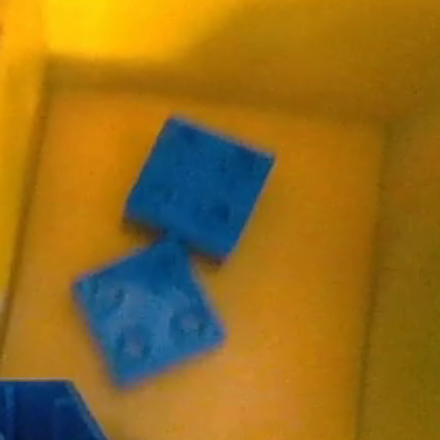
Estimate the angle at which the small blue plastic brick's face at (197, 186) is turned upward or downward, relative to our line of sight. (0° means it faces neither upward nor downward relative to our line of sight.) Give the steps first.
Normal (right, down, forward): [0.17, -0.23, -0.96]
Result: Up by 16°.

